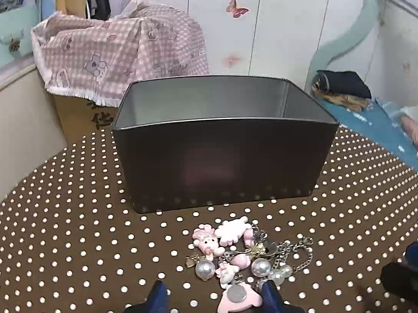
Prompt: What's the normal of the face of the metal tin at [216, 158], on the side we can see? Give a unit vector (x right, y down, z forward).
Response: (0.16, 0.57, -0.81)

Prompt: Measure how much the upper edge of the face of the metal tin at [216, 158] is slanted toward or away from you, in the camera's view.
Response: 36° toward me

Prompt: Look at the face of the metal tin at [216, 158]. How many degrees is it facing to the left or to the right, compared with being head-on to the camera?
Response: 13° to the right

